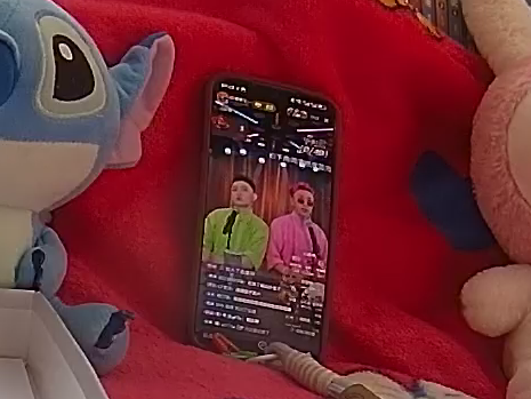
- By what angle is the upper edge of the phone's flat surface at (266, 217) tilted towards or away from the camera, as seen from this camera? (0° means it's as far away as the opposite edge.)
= 12 degrees away.
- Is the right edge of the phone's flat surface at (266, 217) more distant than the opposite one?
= Yes.
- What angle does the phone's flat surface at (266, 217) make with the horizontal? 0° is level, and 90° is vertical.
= 68 degrees.
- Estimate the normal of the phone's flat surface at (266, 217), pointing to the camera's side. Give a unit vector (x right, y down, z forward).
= x=0.25, y=-0.23, z=-0.94
